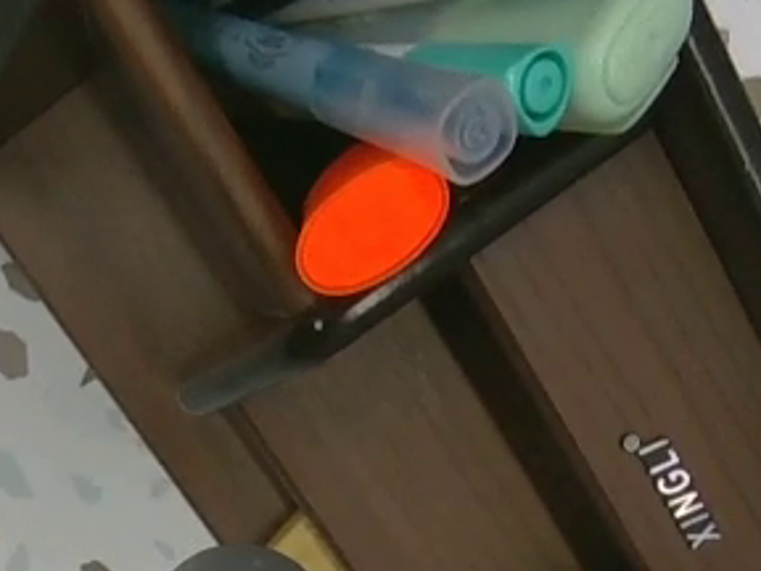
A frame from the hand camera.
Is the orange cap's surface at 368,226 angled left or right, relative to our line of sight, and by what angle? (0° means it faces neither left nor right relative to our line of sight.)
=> Right by 2 degrees
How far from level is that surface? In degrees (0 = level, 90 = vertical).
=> 18 degrees
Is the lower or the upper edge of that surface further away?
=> Lower
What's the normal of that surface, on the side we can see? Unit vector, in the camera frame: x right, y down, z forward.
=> [0.04, 0.23, -0.97]
